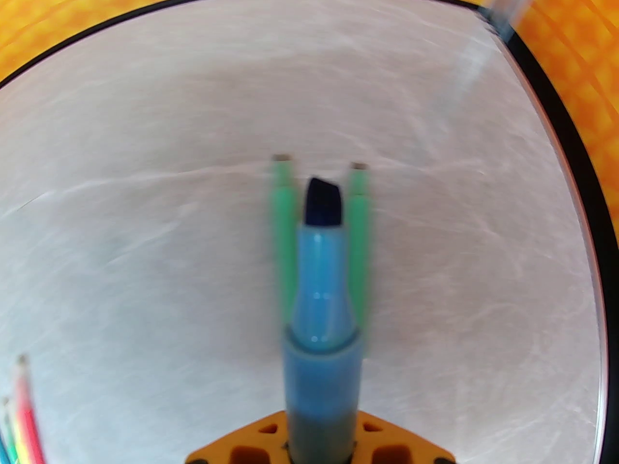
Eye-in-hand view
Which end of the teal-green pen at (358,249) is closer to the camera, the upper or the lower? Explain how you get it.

Ends: upper (357,162); lower (358,335)
Axis, lower to upper (right, down, forward): [0.03, -0.96, 0.29]
Result: the lower end

